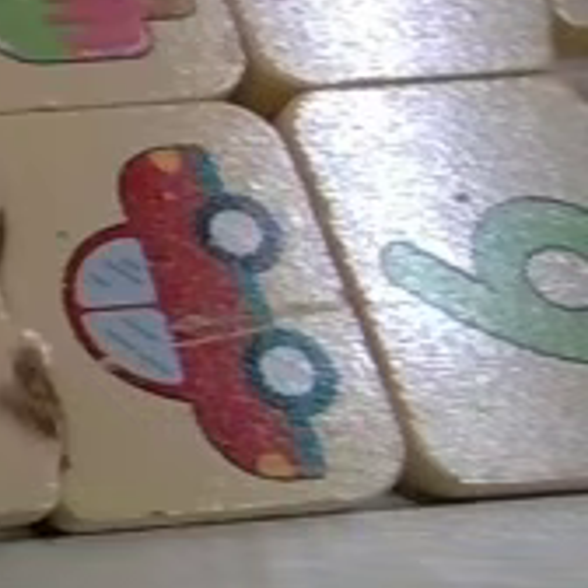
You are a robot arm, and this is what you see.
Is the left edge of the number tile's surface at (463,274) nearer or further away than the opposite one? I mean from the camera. Nearer.
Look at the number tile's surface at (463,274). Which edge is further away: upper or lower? Upper.
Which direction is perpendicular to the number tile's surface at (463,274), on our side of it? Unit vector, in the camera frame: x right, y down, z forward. [0.45, -0.45, -0.77]
